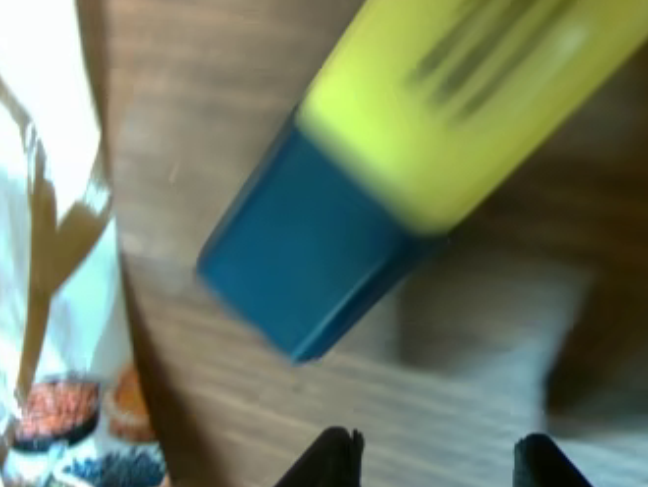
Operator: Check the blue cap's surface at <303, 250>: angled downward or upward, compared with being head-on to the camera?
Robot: Downward.
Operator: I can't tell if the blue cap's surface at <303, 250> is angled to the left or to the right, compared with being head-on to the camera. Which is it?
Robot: To the left.
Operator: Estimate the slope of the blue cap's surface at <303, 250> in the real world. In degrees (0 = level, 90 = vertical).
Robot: 2°.
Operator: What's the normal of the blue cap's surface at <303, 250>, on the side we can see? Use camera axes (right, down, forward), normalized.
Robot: (-0.53, 0.43, -0.73)
